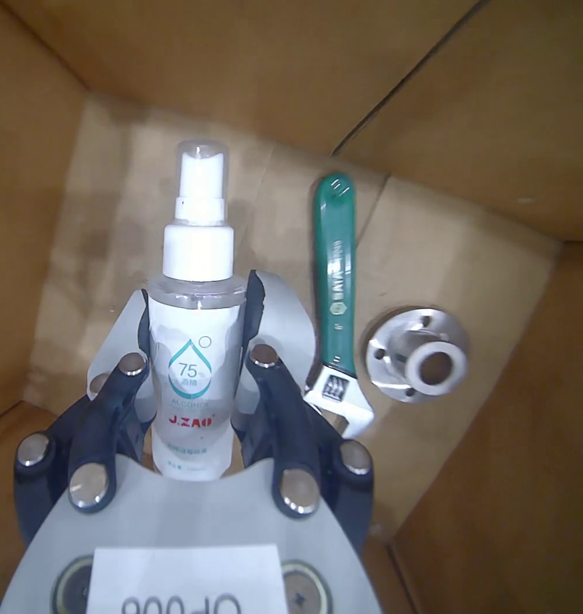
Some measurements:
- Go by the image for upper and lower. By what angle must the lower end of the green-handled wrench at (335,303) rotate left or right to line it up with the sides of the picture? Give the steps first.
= Ends: lower (337,435); upper (330,174)
Result: Turn it left by 2 deg.
